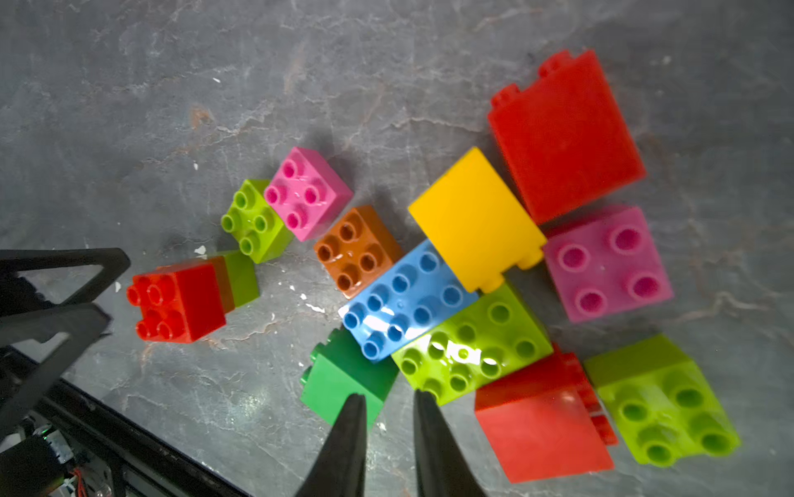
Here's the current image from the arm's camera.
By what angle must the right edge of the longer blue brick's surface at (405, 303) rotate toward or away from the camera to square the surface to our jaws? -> turn it 23 degrees away from the camera
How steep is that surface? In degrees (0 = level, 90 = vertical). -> 4 degrees
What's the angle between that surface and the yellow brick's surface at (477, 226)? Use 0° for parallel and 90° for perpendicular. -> 5 degrees
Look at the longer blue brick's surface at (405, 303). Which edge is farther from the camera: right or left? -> the left edge
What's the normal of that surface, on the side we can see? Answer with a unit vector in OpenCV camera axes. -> x=-0.37, y=0.15, z=-0.92
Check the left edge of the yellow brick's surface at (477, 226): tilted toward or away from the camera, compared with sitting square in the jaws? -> away from the camera
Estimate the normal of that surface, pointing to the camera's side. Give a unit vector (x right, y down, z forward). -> x=-0.30, y=0.19, z=-0.93
